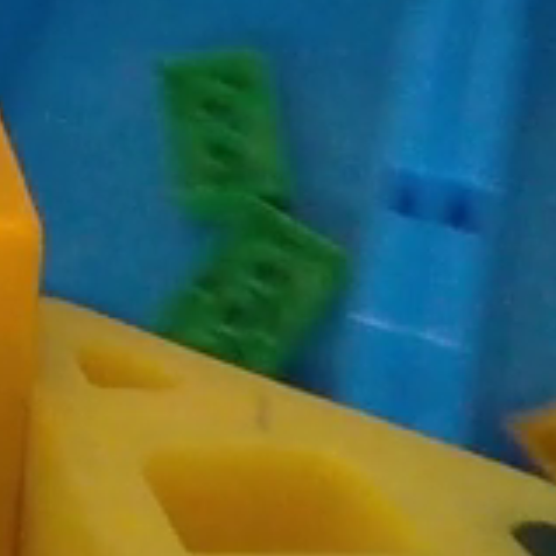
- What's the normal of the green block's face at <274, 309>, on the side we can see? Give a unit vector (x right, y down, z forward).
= x=-0.12, y=-0.34, z=-0.93
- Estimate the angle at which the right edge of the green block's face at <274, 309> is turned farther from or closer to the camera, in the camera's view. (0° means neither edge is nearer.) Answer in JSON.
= {"direction": "closer", "degrees": 8}
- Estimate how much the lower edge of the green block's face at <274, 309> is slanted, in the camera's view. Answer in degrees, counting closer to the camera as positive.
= 19
